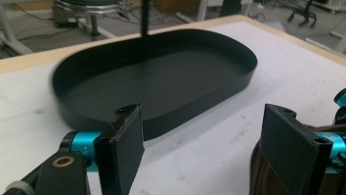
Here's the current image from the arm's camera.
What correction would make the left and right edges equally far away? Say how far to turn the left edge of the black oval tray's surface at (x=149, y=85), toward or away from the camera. turn it away from the camera by 7 degrees
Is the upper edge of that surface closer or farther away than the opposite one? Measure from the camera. farther away
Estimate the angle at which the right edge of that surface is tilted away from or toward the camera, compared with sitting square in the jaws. away by 10 degrees
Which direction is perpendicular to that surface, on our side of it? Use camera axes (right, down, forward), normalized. [0.14, -0.78, -0.61]
